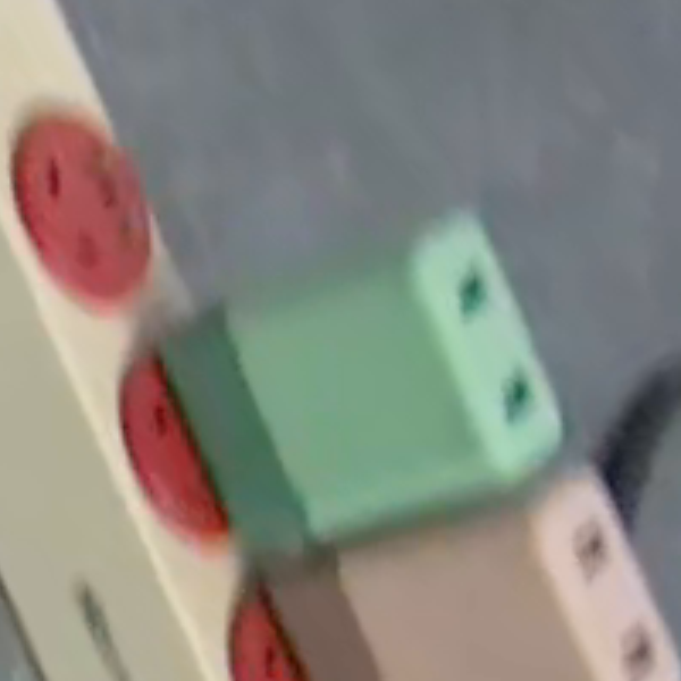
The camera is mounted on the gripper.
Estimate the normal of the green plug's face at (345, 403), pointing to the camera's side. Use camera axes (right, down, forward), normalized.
(-0.38, 0.20, -0.90)

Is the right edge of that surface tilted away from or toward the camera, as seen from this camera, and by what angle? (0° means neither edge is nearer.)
toward by 23°

